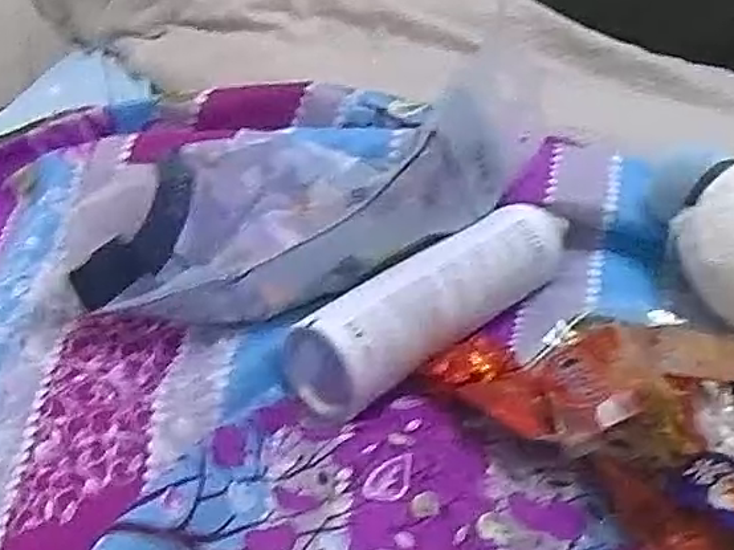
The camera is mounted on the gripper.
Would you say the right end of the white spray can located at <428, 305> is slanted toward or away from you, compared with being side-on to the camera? away
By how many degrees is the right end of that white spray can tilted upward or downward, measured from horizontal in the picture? 33 degrees up
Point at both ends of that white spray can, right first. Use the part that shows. <567, 220> and <295, 396>
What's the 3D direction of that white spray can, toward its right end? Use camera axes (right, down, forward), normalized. x=0.69, y=-0.37, z=0.62
